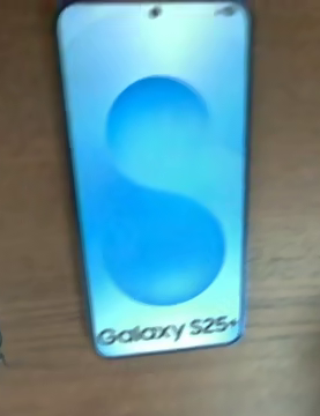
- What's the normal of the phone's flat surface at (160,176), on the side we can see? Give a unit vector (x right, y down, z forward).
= [0.09, 0.31, -0.95]
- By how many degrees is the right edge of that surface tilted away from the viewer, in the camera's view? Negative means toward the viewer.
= 5
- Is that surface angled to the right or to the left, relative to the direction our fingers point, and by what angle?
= 8° right
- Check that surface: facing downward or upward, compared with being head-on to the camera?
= Down
